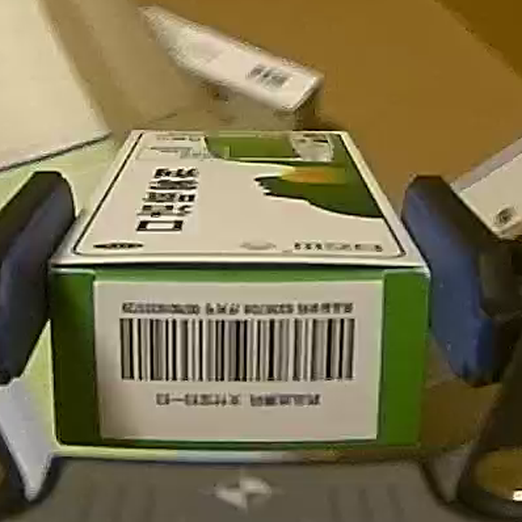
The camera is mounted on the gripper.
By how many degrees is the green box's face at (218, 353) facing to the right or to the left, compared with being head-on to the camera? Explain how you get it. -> Normal (right, down, forward): [0.04, 0.17, -0.98]
Result: 0°.
